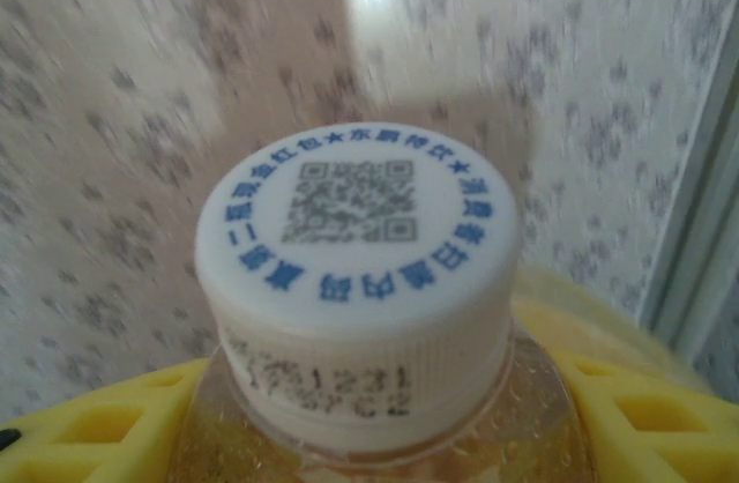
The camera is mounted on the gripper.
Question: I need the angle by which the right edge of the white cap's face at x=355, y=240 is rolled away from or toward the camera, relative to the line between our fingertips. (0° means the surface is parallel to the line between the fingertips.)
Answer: 1 degree toward

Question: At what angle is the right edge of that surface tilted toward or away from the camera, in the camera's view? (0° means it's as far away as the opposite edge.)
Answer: 5 degrees toward

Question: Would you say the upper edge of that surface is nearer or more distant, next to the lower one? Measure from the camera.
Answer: more distant

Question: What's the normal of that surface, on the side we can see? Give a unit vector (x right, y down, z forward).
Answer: (-0.04, -0.67, -0.74)

